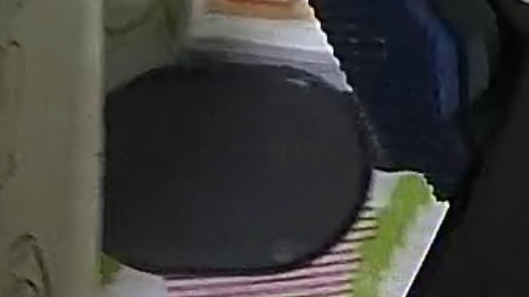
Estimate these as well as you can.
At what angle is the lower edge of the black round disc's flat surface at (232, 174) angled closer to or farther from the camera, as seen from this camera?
closer by 10 degrees

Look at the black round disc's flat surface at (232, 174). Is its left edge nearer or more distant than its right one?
nearer

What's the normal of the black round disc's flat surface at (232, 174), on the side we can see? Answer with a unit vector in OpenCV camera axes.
x=0.27, y=-0.19, z=-0.94

